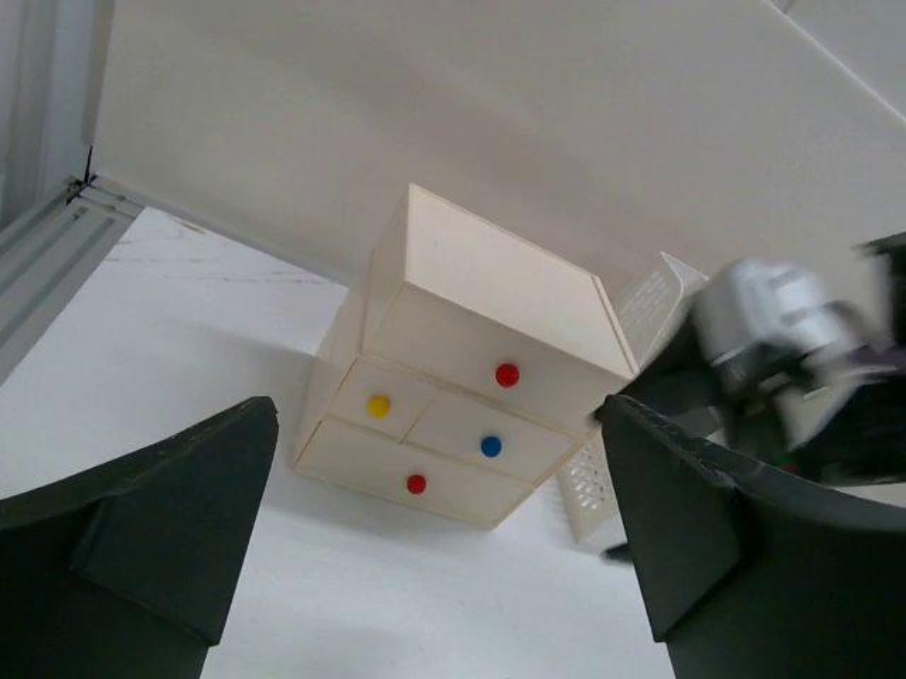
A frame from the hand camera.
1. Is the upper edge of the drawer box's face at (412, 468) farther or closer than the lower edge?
closer
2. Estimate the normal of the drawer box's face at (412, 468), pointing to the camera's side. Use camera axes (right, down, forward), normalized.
(0.05, 0.63, -0.78)
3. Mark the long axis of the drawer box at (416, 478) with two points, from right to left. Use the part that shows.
(526, 513) and (306, 443)
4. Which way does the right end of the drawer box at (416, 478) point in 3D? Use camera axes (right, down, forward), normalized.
(0.86, 0.37, 0.35)
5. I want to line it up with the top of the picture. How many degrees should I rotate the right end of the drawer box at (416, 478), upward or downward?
turn it upward by 18°
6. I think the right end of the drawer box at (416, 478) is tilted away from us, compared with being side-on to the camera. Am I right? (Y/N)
Y
